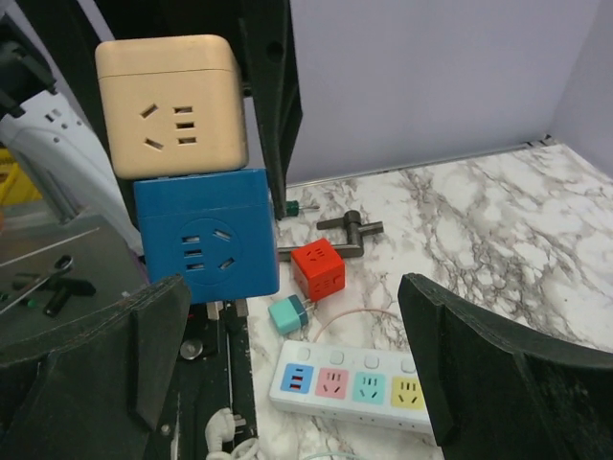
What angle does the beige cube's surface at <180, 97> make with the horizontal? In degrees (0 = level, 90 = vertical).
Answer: 56°
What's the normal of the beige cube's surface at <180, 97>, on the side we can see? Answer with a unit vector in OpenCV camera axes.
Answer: (0.06, 0.18, -0.98)
